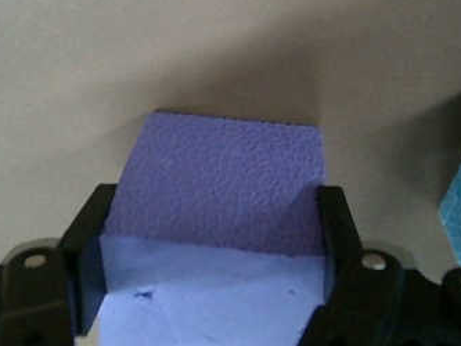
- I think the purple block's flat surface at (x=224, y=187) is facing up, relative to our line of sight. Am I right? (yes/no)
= Yes.
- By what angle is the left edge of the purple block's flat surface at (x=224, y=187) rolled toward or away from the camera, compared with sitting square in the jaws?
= Toward the camera by 5 deg.
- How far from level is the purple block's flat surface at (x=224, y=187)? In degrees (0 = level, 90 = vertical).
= 86 deg.
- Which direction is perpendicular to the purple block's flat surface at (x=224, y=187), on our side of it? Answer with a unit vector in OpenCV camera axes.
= [0.05, -0.77, -0.64]
